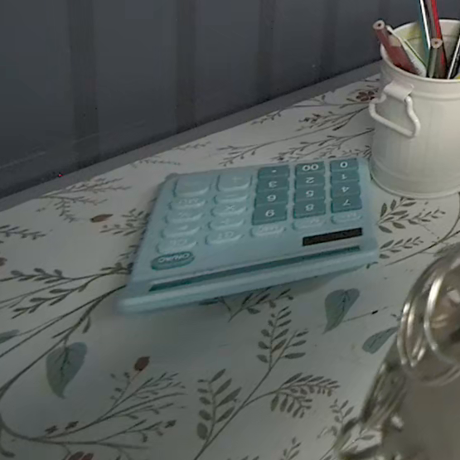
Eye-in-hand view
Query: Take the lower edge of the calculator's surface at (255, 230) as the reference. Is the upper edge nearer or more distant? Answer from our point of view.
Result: more distant
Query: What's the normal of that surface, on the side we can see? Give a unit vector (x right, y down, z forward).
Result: [-0.07, -0.80, -0.59]
